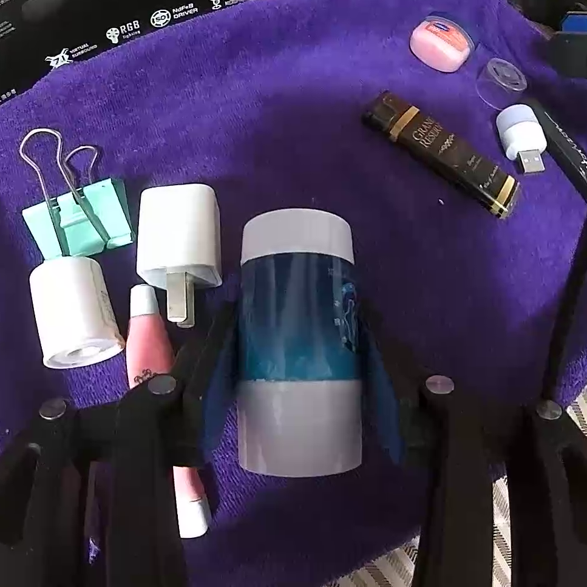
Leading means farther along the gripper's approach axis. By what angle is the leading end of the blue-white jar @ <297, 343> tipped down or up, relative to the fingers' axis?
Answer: 50 deg up
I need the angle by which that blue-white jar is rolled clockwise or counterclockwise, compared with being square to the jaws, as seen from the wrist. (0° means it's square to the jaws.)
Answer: 2 deg counterclockwise
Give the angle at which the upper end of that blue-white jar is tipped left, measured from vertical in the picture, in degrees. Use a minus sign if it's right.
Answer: 1
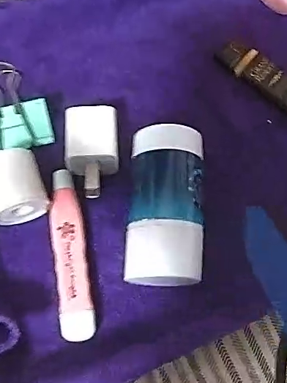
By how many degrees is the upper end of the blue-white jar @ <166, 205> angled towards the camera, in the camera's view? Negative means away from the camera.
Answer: -16
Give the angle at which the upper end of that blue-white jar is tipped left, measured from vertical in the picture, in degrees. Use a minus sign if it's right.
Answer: 1
